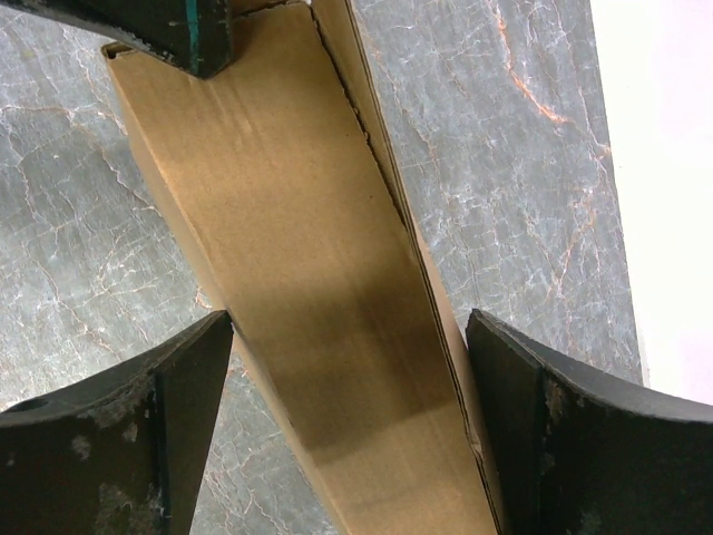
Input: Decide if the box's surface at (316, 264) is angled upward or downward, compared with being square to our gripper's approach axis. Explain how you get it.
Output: Normal (right, down, forward): x=0.13, y=0.13, z=-0.98
Fingers: x=-0.02, y=-0.77, z=0.64
Result: Upward
